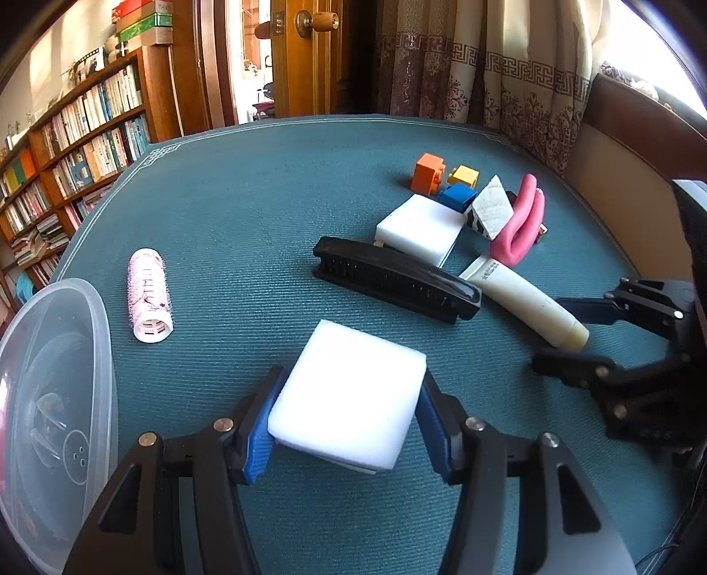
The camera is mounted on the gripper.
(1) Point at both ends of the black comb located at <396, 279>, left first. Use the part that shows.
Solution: <312, 250> and <478, 311>
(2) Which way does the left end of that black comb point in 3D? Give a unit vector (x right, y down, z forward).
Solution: (-0.91, -0.34, 0.22)
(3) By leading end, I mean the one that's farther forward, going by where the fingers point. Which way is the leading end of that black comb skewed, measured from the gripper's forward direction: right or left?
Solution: left
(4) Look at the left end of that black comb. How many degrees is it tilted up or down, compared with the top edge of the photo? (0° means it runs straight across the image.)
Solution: 20° up
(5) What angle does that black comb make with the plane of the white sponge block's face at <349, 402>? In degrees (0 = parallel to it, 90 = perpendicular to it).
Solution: 2°
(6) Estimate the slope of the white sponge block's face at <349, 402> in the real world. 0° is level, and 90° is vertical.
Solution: 4°
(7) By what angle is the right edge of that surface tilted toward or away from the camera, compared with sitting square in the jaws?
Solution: 4° away from the camera
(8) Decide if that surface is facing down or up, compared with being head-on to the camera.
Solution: up
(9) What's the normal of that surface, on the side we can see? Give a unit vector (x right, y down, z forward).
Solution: (0.10, -0.66, -0.74)
